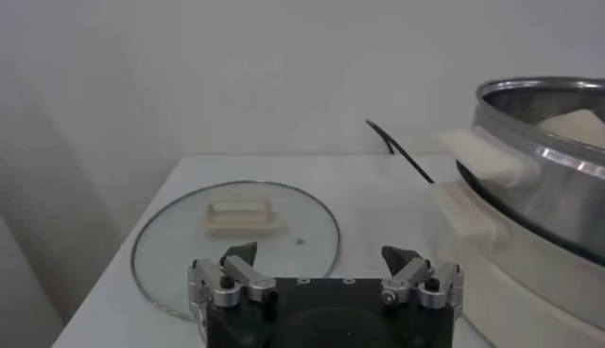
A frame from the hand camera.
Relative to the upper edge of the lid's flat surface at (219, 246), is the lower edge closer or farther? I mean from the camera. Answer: Closer.
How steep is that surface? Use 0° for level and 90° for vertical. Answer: 0 degrees.
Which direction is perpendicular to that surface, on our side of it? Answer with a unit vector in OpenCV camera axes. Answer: x=0.03, y=-0.86, z=-0.51
